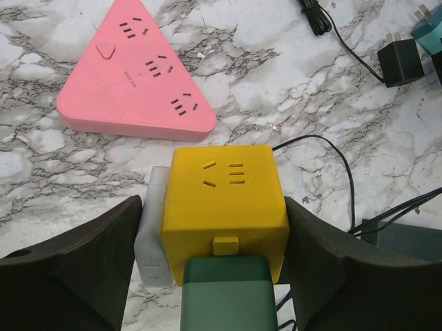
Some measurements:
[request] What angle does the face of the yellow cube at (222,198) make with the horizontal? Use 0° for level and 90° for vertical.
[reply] 44 deg.
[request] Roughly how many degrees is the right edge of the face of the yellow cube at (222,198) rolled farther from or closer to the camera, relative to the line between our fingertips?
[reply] Closer by 1 deg.
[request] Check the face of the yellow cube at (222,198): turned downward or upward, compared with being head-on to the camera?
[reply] Up.
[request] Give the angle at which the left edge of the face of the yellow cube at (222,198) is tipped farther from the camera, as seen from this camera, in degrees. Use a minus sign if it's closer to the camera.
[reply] 2
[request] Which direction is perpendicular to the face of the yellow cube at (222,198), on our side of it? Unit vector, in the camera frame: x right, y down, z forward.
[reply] [-0.03, -0.75, -0.66]
